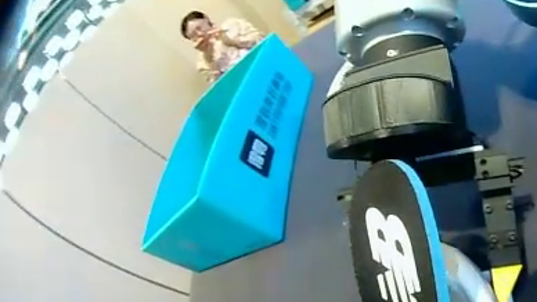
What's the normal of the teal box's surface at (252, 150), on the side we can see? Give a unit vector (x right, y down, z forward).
[0.64, -0.38, -0.67]
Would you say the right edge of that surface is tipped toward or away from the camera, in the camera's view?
Away
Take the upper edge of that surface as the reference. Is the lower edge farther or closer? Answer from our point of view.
Closer
